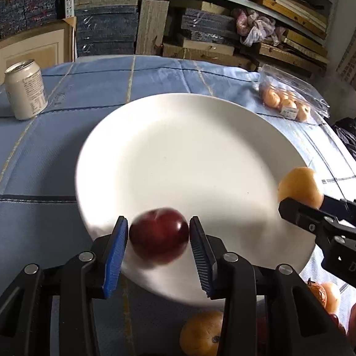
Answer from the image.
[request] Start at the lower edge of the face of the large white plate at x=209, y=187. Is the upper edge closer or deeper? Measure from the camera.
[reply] deeper
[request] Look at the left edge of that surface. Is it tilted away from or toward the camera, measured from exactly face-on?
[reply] toward
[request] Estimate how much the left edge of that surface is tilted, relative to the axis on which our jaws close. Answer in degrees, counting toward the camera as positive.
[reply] 4
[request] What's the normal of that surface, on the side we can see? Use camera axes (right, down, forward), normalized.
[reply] [0.17, -0.59, -0.79]
